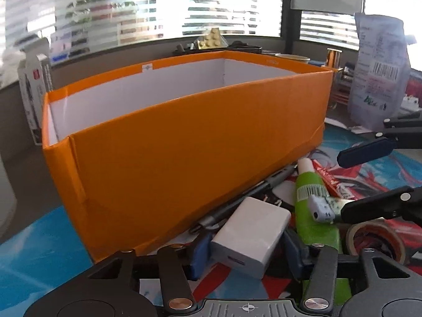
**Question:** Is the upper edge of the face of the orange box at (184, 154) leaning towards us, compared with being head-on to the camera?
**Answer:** Yes

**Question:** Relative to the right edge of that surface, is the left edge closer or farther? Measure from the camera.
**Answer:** Closer

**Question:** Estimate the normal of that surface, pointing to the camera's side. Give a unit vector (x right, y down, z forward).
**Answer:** [0.61, 0.35, -0.71]

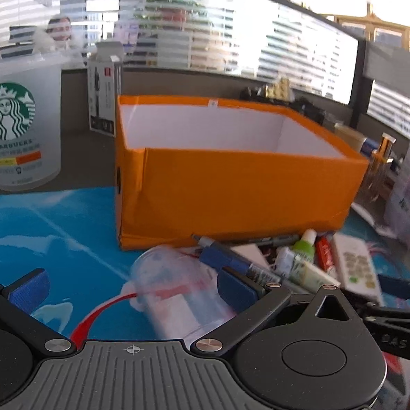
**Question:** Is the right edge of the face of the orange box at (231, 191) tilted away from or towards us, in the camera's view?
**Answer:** Away from us

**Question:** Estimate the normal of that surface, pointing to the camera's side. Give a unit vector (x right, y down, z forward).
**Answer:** [0.29, 0.55, -0.78]

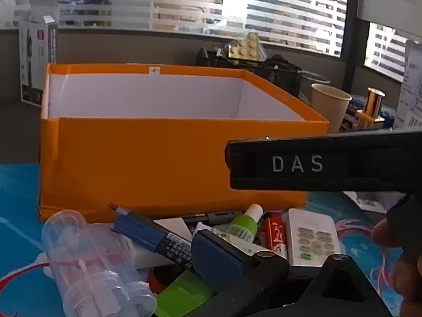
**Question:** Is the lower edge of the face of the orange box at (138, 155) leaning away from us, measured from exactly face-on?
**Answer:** Yes

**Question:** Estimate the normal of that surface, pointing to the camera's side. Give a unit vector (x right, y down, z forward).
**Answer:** [0.36, 0.43, -0.82]

